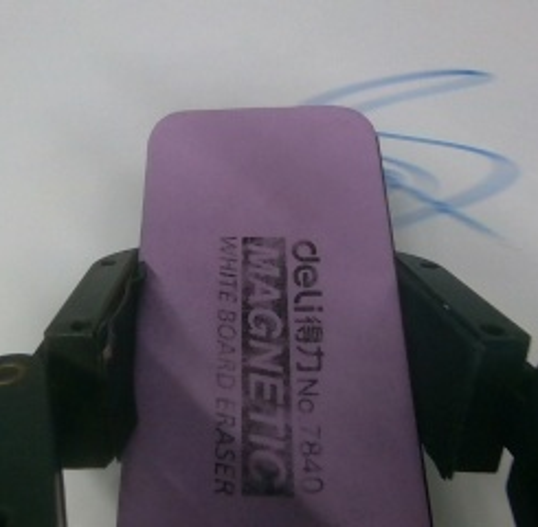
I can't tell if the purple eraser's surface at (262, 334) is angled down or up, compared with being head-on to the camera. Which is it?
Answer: up
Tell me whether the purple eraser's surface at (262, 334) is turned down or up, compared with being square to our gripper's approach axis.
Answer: up
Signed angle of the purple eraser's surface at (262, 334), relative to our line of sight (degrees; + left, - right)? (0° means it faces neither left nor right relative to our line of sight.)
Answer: -2
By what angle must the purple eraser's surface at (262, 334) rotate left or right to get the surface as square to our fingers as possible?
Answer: turn it right by 5 degrees
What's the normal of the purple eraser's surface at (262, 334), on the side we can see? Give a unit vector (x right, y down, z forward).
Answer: (0.04, -0.30, -0.95)
